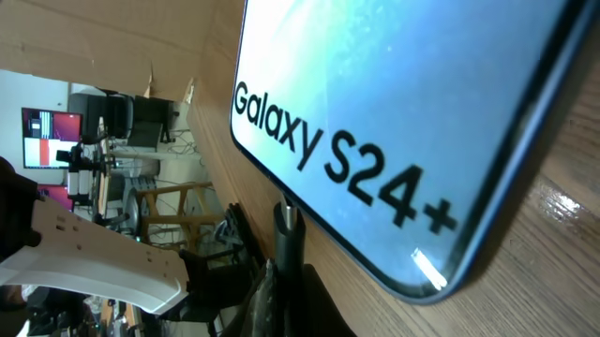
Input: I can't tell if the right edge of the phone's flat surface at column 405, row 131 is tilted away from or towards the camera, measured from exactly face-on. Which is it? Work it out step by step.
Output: Normal (right, down, forward): (-0.81, -0.03, -0.59)
Result: Towards the camera.
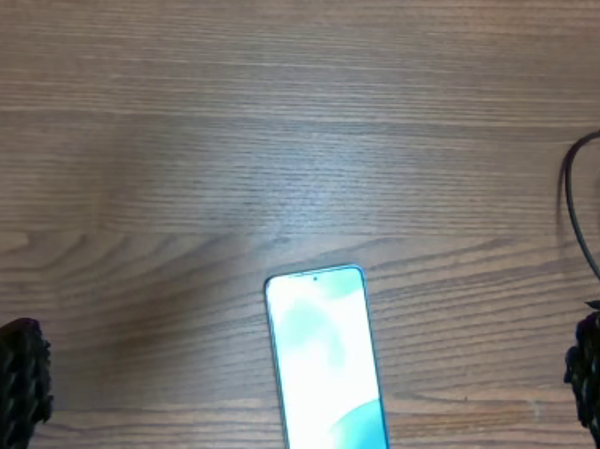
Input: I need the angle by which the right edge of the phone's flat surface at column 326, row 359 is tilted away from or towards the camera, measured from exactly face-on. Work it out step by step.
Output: Normal (right, down, forward): (0.16, 0.00, -0.99)
Result: 13 degrees away from the camera.
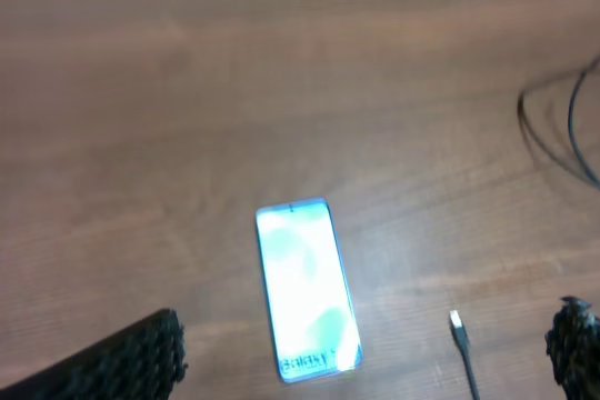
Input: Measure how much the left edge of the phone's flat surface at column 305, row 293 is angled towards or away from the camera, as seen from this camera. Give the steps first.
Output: Normal (right, down, forward): (-0.06, -0.35, -0.93)
Result: 3 degrees away from the camera.
